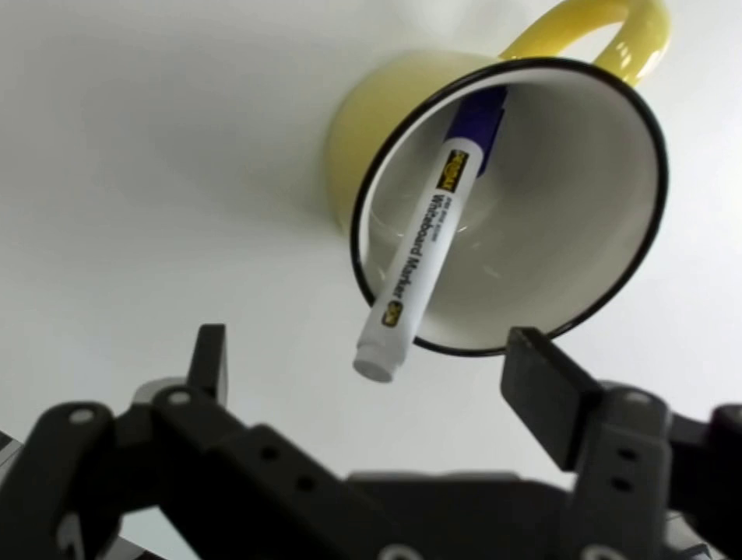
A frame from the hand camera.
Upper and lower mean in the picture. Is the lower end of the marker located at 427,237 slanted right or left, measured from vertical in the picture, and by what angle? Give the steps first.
Ends: lower 368,377; upper 492,83
Result: 23 degrees left.
